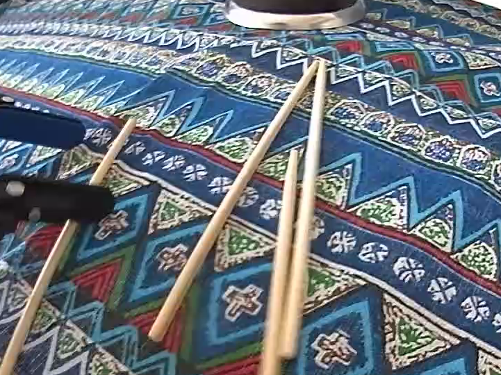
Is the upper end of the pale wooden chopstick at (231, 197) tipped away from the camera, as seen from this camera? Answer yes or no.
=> yes
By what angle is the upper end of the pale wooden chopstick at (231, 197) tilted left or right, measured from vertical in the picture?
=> 31 degrees right
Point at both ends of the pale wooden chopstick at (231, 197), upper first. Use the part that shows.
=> (318, 60) and (153, 340)
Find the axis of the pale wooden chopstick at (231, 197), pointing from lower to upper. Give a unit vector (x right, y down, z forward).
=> [0.37, -0.66, 0.65]
